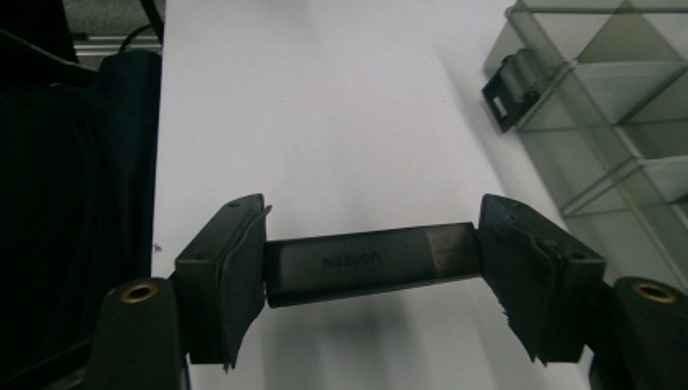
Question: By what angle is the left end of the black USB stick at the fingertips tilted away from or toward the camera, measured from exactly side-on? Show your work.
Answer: Ends: left [265, 278]; right [477, 247]
Axis, right to left (right, down, forward): (-0.98, 0.12, -0.13)
Result: 11 degrees toward.

